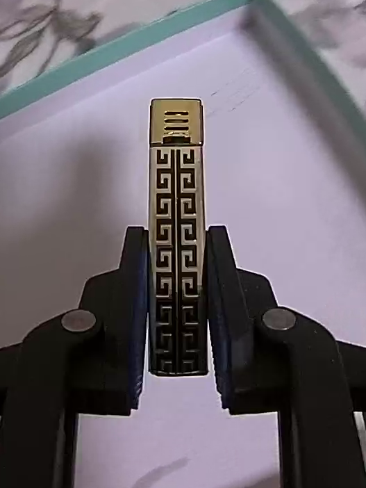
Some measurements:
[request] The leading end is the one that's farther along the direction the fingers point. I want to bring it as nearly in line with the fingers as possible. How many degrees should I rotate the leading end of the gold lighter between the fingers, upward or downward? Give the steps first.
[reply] Ends: upper (174,98); lower (179,375)
Axis, lower to upper (right, down, forward): (-0.02, -0.99, 0.10)
Fingers: (-0.03, -0.50, 0.86)
Result: Turn it 54 deg down.
